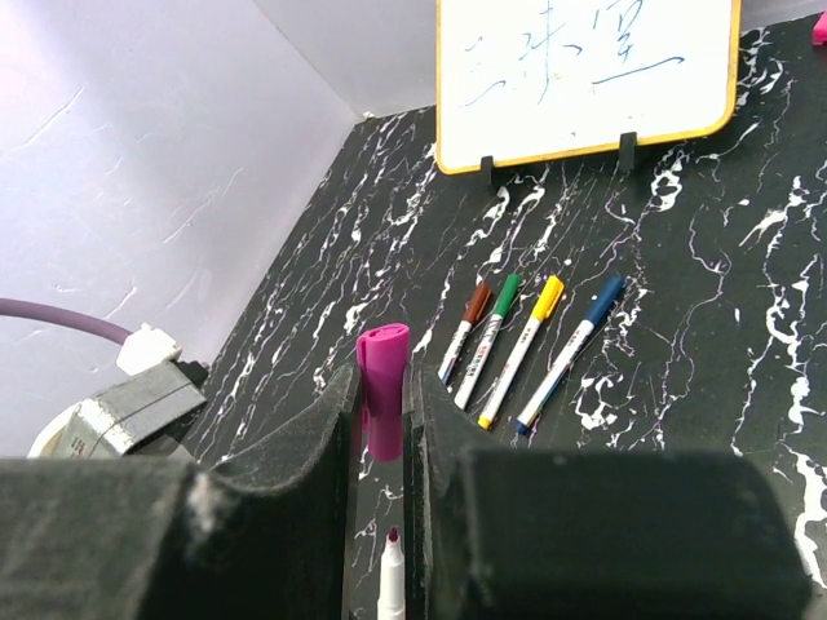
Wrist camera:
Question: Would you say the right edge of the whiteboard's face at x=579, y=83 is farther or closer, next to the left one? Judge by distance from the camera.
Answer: Closer.

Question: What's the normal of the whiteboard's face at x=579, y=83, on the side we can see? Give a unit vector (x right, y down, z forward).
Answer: (-0.69, 0.04, -0.72)

